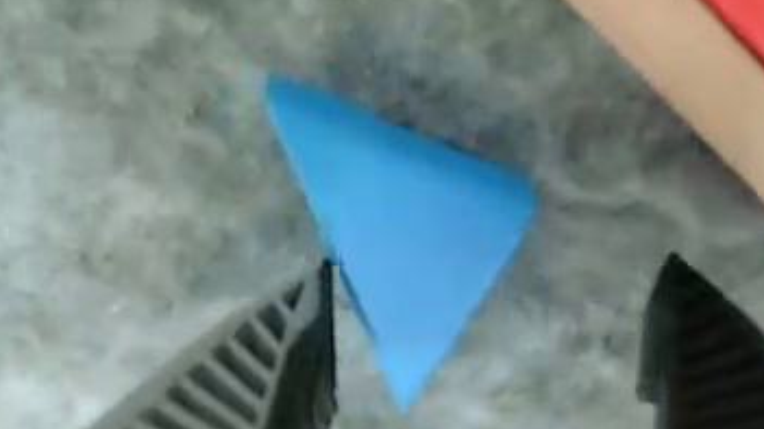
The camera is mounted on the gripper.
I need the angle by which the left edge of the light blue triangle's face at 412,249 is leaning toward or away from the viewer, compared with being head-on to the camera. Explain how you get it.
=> Normal (right, down, forward): (0.01, 0.29, -0.96)
Result: 3° toward the viewer
